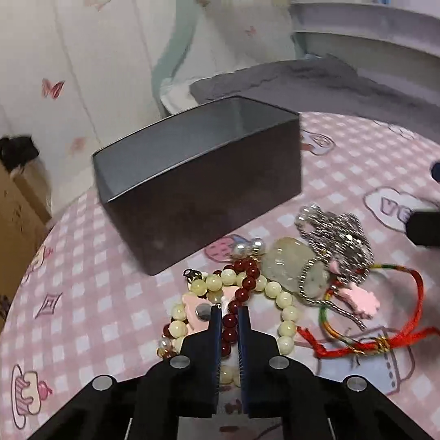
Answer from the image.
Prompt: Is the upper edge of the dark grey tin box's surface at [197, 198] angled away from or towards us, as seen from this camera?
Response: Towards us

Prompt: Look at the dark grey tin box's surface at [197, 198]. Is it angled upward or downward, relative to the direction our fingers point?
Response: Downward

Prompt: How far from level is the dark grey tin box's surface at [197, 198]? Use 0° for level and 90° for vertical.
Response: 90°

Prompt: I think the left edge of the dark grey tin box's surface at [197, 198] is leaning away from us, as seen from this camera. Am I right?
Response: Nope

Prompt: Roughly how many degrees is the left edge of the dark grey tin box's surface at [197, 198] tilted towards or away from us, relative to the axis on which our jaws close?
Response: 30° towards us

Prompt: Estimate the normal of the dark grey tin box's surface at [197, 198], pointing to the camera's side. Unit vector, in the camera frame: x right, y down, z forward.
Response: x=0.48, y=0.53, z=-0.70

